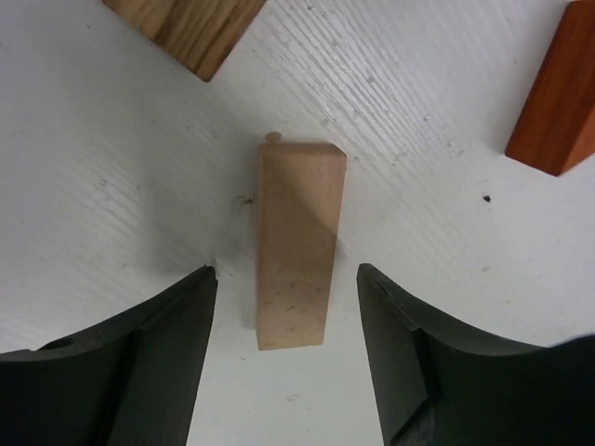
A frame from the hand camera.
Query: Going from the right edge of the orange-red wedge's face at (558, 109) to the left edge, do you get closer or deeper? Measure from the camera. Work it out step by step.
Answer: Normal (right, down, forward): x=-0.95, y=-0.01, z=-0.31
Result: Deeper.
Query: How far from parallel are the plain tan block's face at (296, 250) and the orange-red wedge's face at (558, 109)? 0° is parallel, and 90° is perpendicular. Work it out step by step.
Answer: Normal (right, down, forward): x=0.22, y=0.46, z=-0.86
Other normal: x=-0.95, y=-0.01, z=-0.31
Result: 87 deg.
